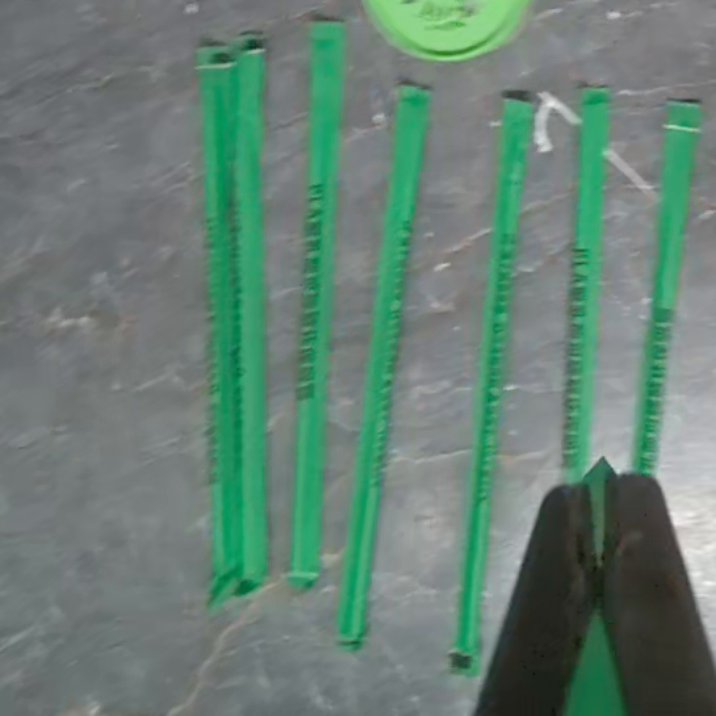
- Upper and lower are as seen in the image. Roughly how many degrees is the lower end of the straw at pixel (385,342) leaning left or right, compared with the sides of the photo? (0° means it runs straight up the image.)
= left by 7°
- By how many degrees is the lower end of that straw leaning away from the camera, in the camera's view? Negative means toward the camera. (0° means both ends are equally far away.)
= 18
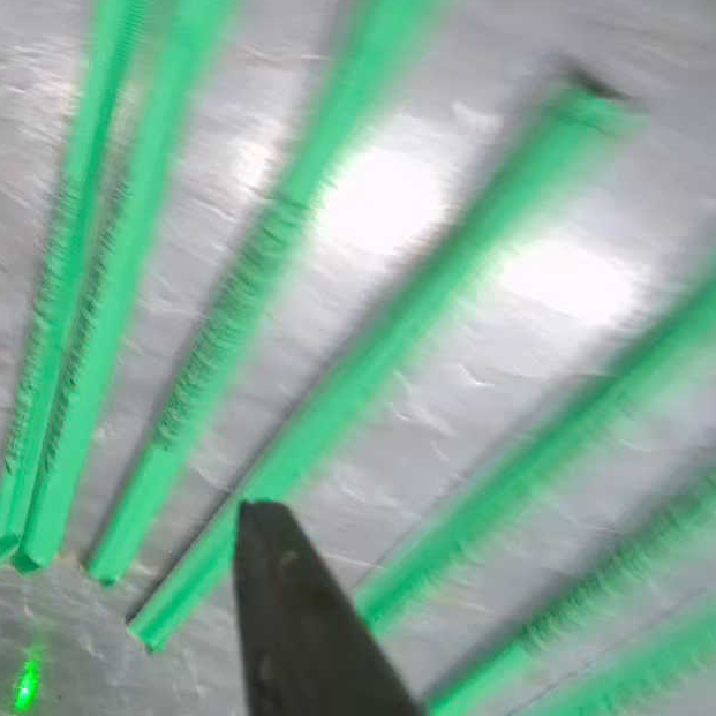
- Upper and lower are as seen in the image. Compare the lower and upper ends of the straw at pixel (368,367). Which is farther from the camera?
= the lower end
